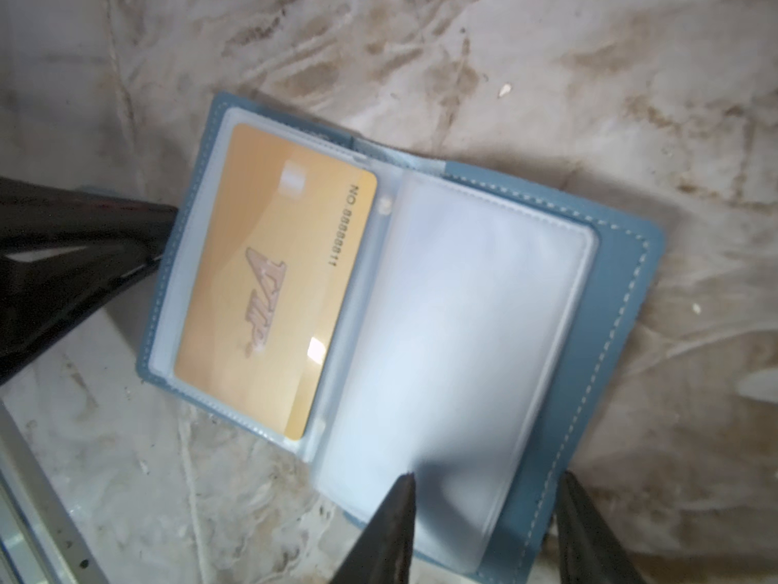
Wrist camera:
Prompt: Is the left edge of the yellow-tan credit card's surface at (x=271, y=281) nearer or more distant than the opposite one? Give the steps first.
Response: Normal (right, down, forward): [-0.49, 0.02, -0.87]
Result: more distant

